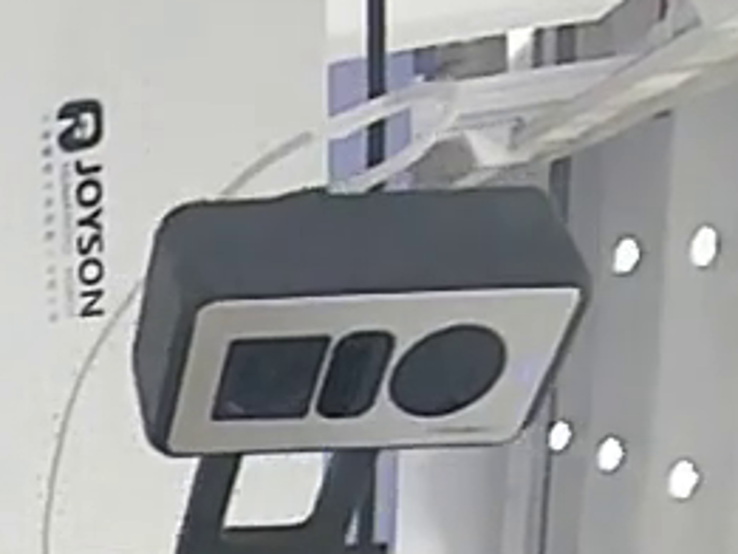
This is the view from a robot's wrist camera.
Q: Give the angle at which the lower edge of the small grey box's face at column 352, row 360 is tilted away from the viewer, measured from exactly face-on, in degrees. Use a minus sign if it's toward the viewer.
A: 32
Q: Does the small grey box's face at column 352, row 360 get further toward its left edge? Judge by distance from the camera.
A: no
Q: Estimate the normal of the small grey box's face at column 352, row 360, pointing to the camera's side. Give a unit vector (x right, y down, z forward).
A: x=0.24, y=0.48, z=-0.84
